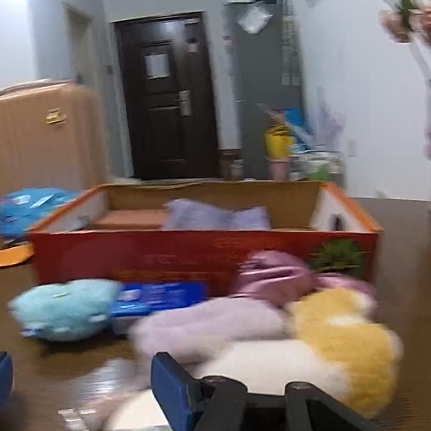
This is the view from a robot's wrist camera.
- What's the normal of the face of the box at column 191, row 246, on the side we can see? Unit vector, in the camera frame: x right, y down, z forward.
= (-0.05, 0.29, -0.95)
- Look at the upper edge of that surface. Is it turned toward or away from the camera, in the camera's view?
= toward the camera
